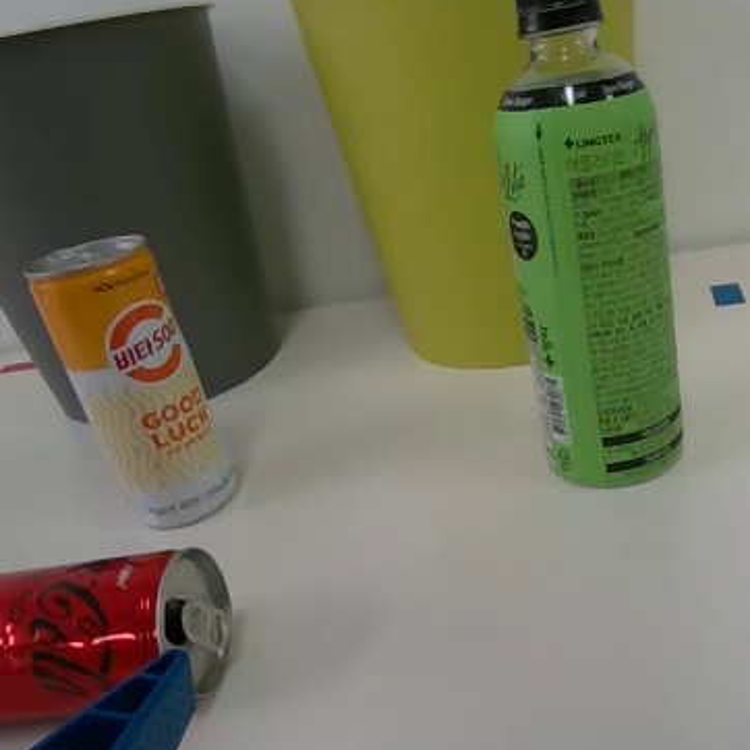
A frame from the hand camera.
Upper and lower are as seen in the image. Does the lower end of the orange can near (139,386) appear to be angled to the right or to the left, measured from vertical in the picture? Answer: To the right
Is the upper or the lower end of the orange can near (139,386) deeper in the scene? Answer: The lower end
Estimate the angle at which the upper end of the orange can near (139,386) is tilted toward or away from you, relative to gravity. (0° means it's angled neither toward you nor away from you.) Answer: 1 degree away from me
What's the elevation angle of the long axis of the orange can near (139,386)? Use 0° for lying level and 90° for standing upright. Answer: 89 degrees
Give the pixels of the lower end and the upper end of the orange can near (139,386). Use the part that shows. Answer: (197,519) and (76,245)
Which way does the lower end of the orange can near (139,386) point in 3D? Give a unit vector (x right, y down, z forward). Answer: x=0.26, y=0.89, z=0.37
